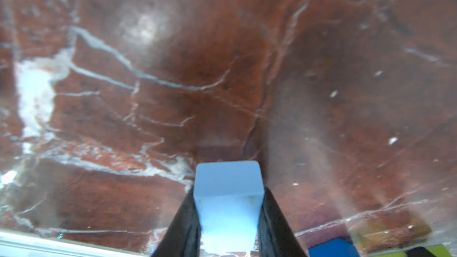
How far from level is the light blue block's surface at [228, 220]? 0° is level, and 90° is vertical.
0 degrees.
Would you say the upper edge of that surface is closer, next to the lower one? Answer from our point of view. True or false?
True.
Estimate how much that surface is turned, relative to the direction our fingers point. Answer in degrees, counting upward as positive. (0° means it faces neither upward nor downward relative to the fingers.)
-9
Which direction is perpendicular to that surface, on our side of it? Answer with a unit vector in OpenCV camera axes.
x=0.04, y=0.71, z=-0.70
